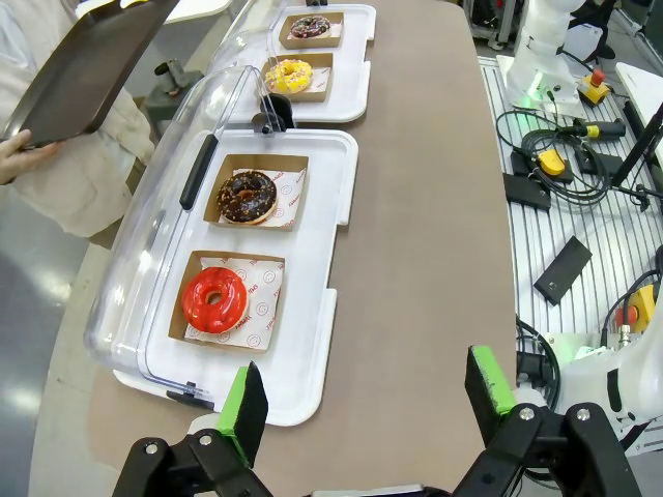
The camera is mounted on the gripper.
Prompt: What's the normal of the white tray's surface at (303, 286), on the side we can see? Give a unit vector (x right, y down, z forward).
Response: (-0.05, -0.45, -0.89)

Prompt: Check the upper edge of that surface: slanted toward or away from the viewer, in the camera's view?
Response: Away

